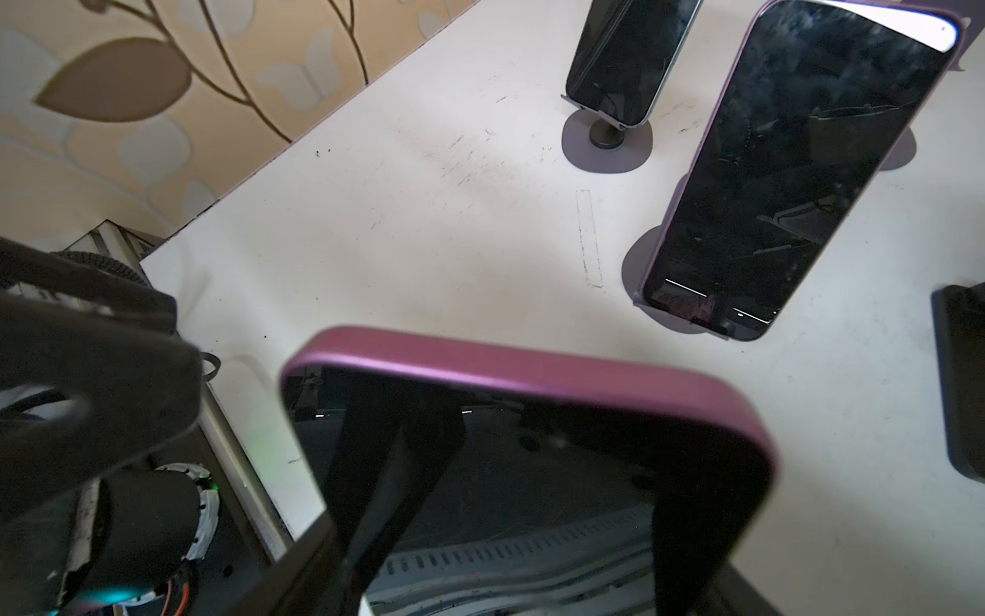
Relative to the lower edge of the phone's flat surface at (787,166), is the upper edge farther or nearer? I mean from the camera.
nearer
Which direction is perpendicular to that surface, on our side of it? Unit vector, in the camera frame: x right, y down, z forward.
(-0.45, 0.46, -0.76)
